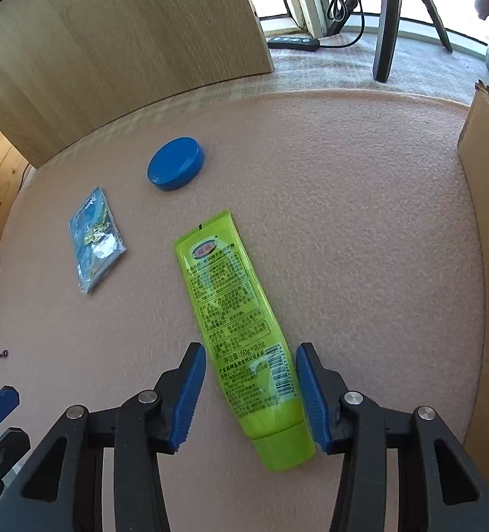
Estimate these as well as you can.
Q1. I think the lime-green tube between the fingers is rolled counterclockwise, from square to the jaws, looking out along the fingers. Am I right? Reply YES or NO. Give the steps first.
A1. Ends: upper (198, 219); lower (294, 467)
Axis, lower to upper (right, down, forward): (-0.34, -0.80, 0.49)
Fingers: (0.02, -0.19, 0.98)
Result: YES

